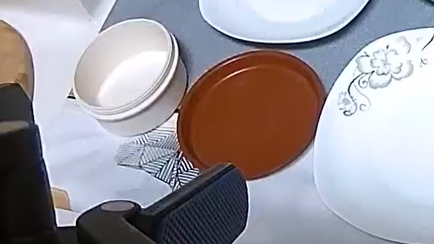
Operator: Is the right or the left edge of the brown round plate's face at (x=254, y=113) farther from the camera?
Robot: The left edge
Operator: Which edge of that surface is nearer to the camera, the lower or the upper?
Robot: The lower edge
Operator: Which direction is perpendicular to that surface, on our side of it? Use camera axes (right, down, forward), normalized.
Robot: [-0.34, -0.50, -0.80]
